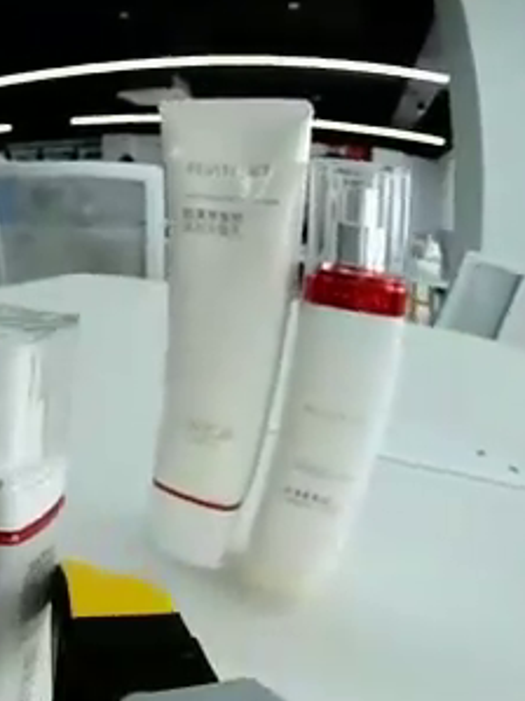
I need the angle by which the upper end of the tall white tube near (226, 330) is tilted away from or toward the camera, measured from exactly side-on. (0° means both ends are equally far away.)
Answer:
12 degrees toward the camera
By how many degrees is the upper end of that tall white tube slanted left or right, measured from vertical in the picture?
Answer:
6 degrees right
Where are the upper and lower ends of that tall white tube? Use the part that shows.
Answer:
(232, 95) and (181, 561)
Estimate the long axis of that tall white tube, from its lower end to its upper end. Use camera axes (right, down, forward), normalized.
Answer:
[0.14, -0.97, -0.20]
